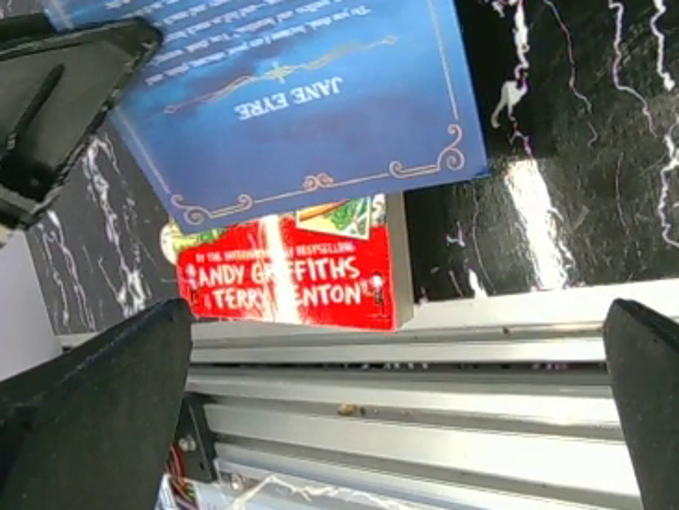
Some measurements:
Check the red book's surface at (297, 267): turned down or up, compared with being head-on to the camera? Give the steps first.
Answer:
Normal (right, down, forward): x=-0.58, y=0.19, z=-0.79
Result: Down
